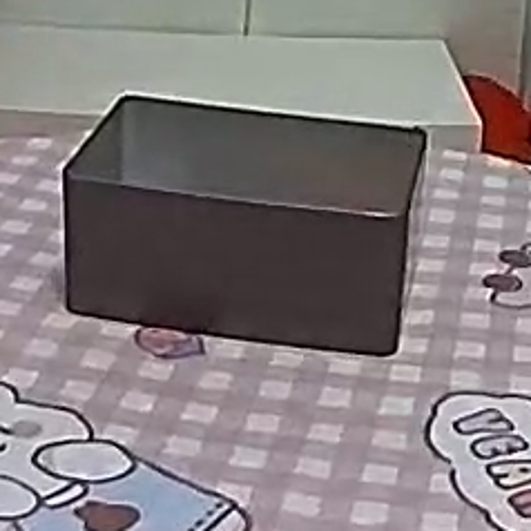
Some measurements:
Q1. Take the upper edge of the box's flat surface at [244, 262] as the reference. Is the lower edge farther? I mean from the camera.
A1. yes

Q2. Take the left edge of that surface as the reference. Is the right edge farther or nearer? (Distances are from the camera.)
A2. nearer

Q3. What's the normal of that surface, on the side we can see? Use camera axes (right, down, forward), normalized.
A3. x=-0.18, y=0.47, z=-0.87

